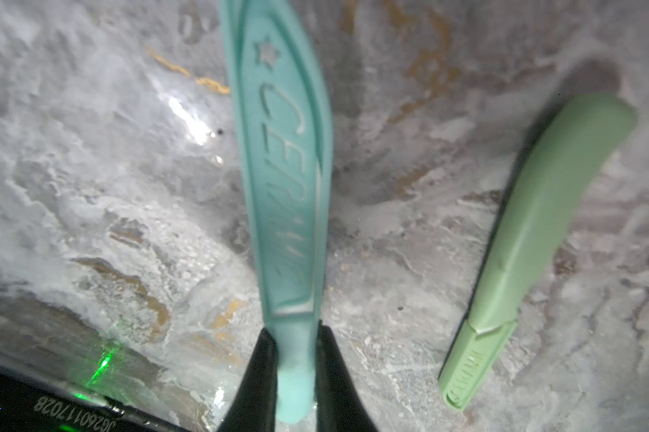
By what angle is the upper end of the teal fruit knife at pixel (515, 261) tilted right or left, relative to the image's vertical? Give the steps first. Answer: Ends: upper (590, 93); lower (450, 406)
Result: 24 degrees right
